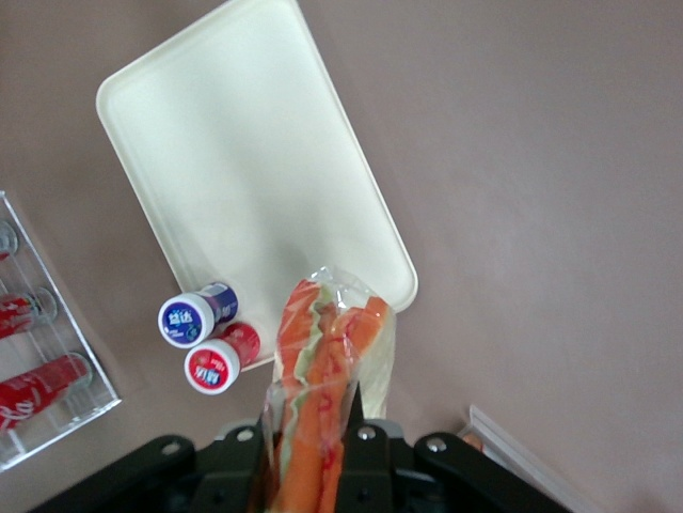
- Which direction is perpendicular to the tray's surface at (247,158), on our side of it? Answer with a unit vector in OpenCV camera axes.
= (-0.18, 0.14, -0.97)
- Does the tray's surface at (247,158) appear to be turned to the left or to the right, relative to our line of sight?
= left
